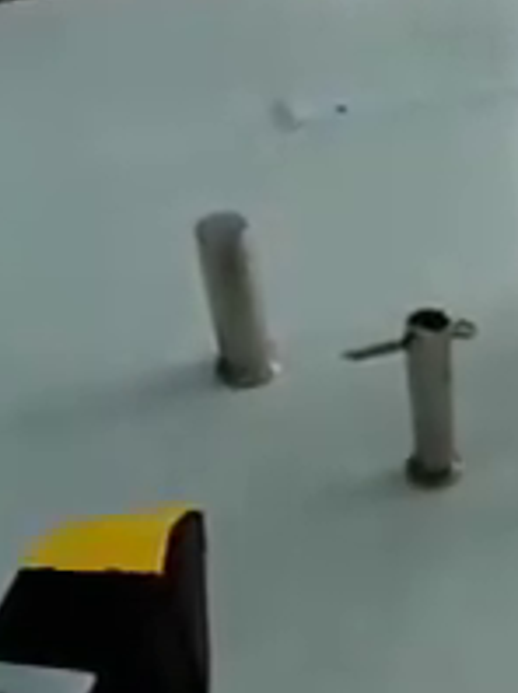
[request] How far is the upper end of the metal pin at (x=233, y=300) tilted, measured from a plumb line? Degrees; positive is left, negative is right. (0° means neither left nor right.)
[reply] 1
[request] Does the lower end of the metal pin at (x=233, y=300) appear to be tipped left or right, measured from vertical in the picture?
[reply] Right
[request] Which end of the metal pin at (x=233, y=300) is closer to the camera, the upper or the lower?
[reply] The upper end
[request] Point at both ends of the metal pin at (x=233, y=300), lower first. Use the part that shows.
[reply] (x=252, y=385) and (x=218, y=213)
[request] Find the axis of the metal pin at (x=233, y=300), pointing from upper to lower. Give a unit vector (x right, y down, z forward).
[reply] (0.15, 0.79, 0.60)
